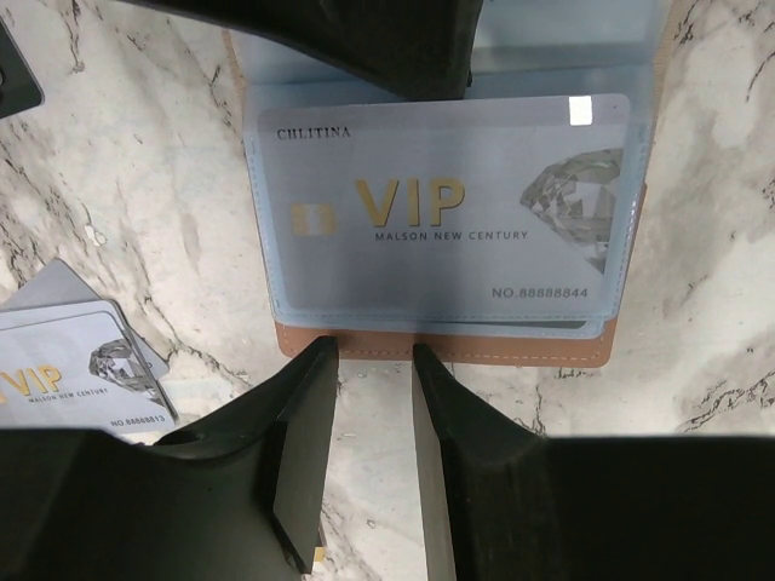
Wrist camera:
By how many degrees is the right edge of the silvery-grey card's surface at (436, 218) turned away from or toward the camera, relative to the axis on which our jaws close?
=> Toward by 7°
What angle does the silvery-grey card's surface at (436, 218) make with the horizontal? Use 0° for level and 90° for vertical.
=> 1°
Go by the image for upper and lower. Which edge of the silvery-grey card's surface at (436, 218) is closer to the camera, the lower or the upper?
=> Upper
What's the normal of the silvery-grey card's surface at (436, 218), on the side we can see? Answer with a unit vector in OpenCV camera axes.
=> x=-0.14, y=0.48, z=-0.87
